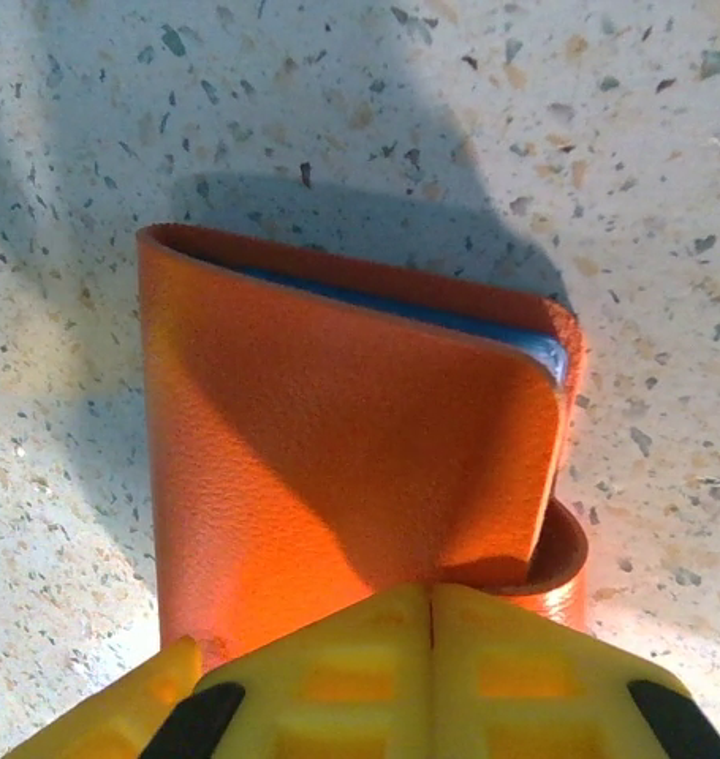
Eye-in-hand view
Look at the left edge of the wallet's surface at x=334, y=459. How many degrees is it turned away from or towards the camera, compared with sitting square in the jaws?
16 degrees away from the camera
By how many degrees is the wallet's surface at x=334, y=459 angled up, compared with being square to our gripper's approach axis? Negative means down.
7
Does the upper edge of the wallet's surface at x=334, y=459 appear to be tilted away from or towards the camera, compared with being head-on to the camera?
towards the camera
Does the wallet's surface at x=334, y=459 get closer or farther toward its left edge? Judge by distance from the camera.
farther
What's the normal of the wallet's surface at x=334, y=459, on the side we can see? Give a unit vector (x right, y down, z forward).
(-0.38, 0.31, -0.87)
